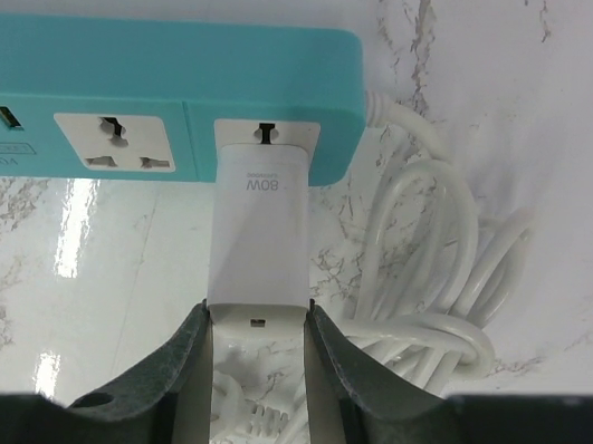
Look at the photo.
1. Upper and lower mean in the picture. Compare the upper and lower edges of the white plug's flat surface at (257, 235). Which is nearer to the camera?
lower
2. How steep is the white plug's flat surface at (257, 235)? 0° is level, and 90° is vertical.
38°
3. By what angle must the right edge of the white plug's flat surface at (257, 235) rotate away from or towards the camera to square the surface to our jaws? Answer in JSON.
{"turn": "away", "degrees": 1}
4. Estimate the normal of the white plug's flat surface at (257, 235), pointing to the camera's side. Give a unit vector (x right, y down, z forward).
[0.05, -0.32, -0.95]
